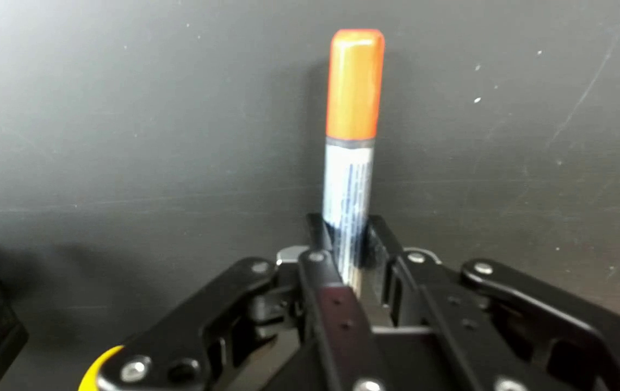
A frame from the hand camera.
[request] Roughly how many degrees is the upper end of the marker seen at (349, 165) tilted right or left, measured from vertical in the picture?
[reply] 4° right
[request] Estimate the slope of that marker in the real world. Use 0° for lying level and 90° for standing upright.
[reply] 0°
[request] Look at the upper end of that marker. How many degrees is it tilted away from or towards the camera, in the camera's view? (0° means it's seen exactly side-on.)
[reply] 18° towards the camera
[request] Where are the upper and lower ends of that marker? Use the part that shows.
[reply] (358, 29) and (341, 293)
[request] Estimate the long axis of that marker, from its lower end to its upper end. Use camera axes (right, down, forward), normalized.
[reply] (0.03, -0.94, -0.35)
